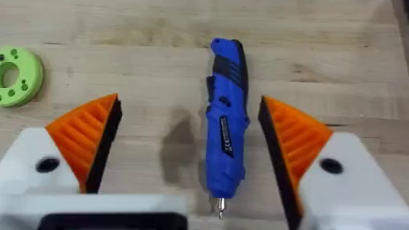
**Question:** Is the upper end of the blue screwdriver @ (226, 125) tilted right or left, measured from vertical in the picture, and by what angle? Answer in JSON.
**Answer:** {"direction": "right", "degrees": 3}

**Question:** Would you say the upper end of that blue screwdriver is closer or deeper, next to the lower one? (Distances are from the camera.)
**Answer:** Deeper

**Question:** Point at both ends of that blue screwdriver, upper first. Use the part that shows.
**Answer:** (230, 38) and (221, 219)

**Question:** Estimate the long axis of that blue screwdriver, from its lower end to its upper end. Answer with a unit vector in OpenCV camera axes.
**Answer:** x=0.08, y=-0.98, z=0.18

